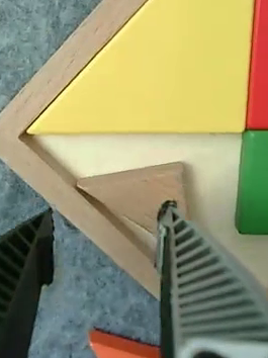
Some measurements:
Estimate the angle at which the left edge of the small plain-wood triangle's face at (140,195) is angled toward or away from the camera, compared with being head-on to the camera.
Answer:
Toward the camera by 1°
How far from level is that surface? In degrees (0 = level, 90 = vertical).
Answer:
1°
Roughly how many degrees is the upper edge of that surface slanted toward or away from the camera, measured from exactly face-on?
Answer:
Toward the camera by 23°
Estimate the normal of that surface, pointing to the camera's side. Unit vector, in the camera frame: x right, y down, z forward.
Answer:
x=0.01, y=0.37, z=-0.93
